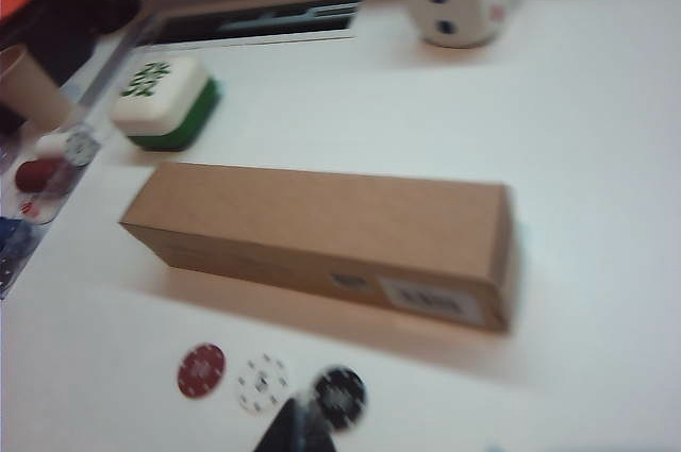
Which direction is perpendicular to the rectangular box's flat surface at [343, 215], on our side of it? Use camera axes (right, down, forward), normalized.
x=-0.34, y=-0.53, z=-0.77
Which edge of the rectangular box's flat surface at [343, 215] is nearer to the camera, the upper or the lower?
The lower edge.
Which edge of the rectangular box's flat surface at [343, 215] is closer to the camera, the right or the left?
The right edge.
